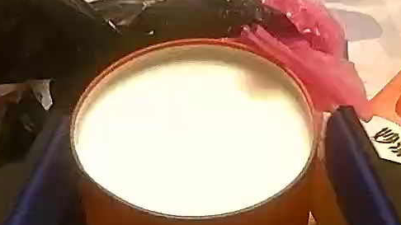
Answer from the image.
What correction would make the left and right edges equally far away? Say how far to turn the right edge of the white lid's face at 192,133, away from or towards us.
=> Turn it away from us by 1°.
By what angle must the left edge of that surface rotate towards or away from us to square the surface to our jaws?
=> Turn it towards us by 1°.
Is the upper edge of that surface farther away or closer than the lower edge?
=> Farther away.
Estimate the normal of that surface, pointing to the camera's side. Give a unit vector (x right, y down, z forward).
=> [-0.01, -0.65, -0.76]
